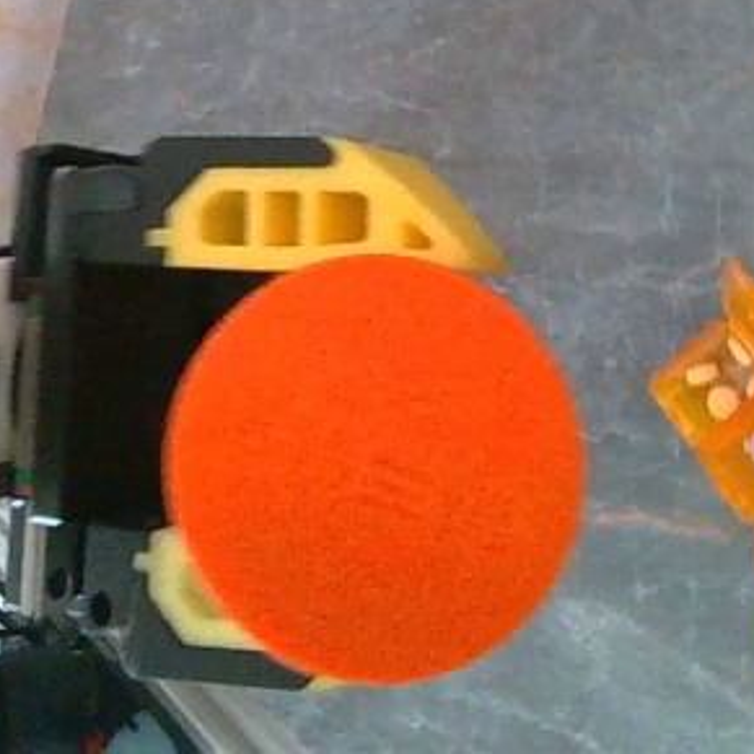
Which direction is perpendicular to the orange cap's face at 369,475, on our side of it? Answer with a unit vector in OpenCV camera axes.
[0.03, 0.08, -1.00]
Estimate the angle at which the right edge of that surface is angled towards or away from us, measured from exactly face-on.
1° away
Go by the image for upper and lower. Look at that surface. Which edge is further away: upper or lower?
lower
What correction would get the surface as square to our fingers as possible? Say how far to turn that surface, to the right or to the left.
turn it 1° right
